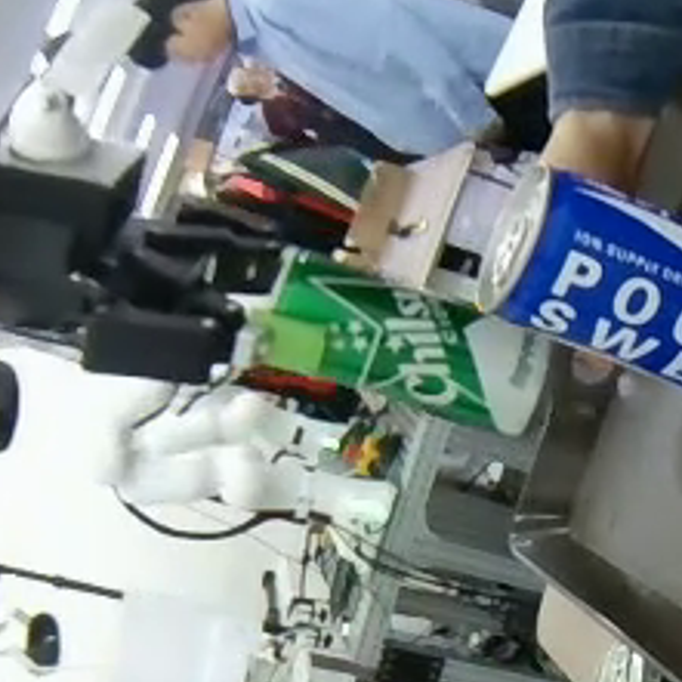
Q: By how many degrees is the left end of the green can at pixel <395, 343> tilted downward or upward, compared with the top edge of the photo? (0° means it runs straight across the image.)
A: Up by 18 degrees
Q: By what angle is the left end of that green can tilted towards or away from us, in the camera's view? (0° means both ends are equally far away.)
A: Towards by 10 degrees
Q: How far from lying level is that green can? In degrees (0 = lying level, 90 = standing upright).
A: 89 degrees
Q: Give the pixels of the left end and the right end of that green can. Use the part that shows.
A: <249, 297> and <540, 393>
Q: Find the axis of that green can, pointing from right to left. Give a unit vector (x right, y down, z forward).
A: x=-0.94, y=-0.31, z=-0.13
